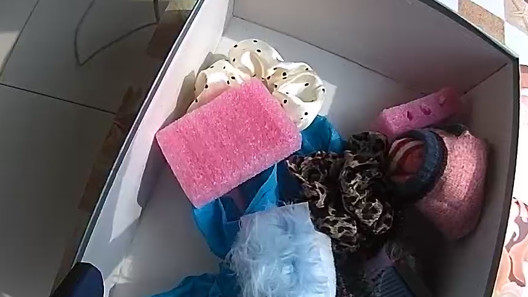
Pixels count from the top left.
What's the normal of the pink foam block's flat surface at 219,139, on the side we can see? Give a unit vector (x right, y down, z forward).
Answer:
[0.04, -0.29, -0.96]
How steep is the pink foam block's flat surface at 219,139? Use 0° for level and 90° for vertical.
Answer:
6°
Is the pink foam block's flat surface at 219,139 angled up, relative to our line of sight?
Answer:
yep
